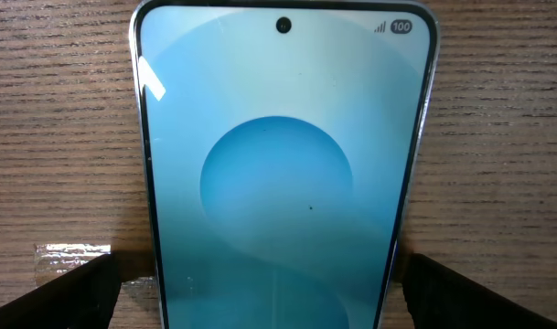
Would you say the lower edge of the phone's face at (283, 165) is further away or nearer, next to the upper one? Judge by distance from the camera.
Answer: further away
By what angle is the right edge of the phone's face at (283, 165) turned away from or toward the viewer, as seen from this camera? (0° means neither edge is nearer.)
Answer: 3 deg away
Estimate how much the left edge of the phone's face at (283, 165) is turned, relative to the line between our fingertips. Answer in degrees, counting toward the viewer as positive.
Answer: 0
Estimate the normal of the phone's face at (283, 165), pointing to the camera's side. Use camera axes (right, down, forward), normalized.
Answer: [0.04, 0.32, -0.95]
